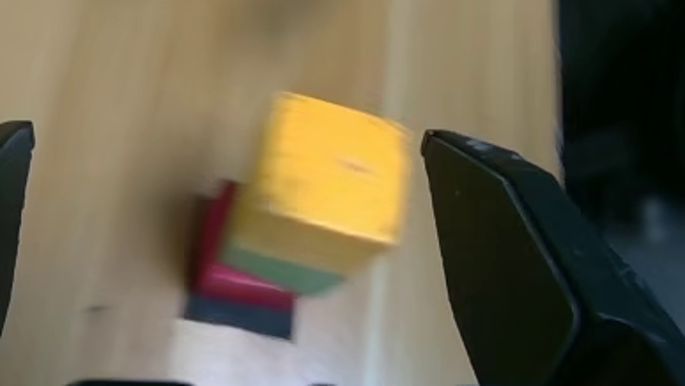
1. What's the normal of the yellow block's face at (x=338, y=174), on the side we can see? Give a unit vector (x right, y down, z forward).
(0.28, -0.22, -0.94)
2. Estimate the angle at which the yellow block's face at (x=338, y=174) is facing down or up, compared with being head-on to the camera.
Up by 15°.
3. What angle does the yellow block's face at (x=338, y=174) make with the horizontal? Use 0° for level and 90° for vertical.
7°.
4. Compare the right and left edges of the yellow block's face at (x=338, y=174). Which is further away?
Right.
